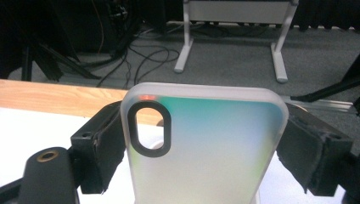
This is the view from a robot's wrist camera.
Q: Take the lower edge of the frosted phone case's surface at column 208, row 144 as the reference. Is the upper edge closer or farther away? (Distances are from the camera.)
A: closer
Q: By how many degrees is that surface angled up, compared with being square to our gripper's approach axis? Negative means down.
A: -10
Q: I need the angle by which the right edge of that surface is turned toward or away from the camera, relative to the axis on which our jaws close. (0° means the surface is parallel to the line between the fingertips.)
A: 2° toward
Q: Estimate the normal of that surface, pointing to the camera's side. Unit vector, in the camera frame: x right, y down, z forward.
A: x=-0.03, y=0.46, z=-0.89
